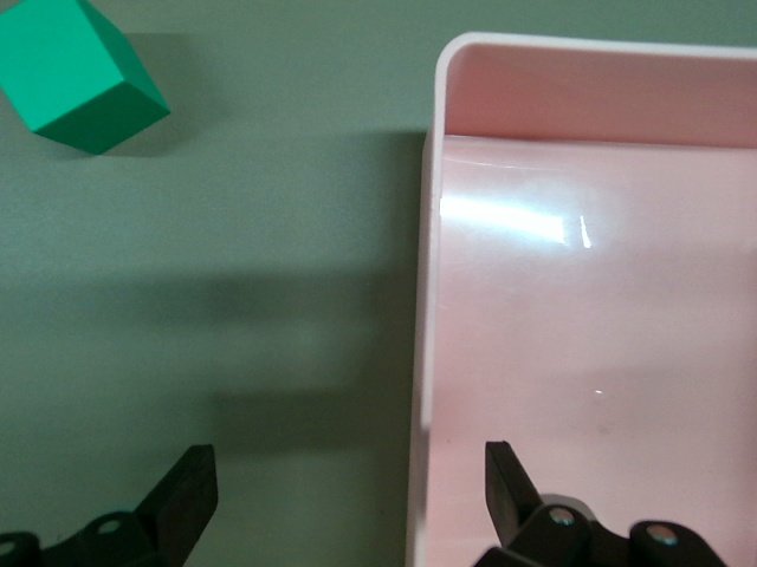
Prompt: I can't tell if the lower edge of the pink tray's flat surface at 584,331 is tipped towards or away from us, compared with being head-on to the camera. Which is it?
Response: away

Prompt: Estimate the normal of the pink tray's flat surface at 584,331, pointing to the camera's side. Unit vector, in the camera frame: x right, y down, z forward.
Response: x=0.03, y=0.08, z=-1.00

